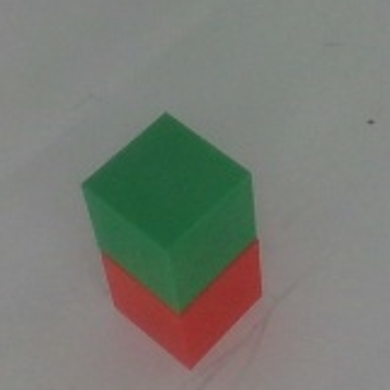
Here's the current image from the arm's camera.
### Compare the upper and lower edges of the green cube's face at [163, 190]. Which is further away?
Upper

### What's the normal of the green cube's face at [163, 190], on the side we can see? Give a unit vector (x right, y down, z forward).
(-0.07, -0.51, -0.86)

